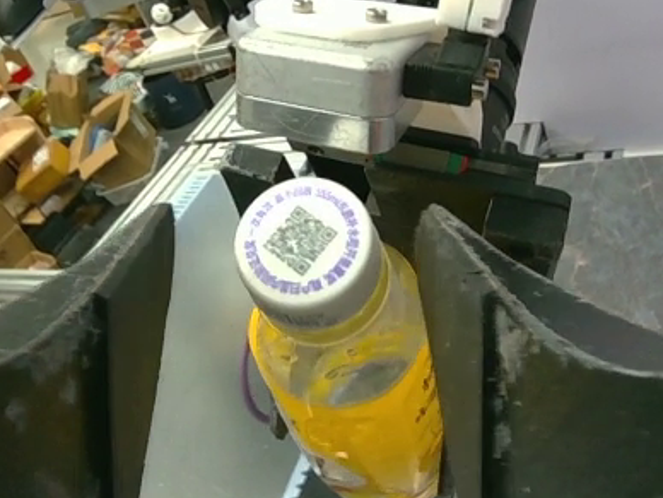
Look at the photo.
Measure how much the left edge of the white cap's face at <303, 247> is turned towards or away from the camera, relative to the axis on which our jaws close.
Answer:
12° away from the camera.
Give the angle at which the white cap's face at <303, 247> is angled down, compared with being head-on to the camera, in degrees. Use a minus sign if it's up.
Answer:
-22
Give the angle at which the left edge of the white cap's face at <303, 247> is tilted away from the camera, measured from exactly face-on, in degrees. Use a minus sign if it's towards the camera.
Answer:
13
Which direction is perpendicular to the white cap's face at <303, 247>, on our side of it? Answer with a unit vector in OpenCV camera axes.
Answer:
[-0.18, -0.36, -0.91]
